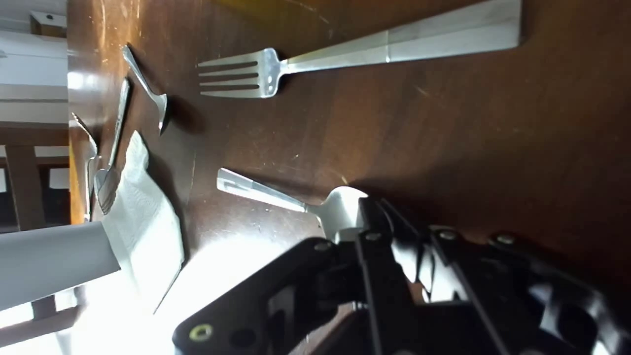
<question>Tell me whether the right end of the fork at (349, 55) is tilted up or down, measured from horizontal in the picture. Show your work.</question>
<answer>Ends: right (521, 20); left (198, 85)
Result: Up.</answer>
